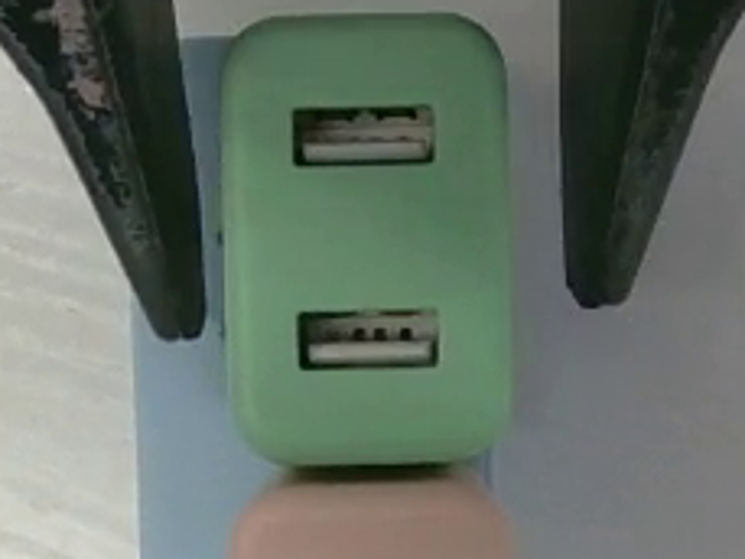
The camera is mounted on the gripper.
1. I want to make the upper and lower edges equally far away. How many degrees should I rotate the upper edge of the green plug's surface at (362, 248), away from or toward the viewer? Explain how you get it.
Normal (right, down, forward): (0.02, -0.10, -0.99)
Result: Turn it 7 deg toward the viewer
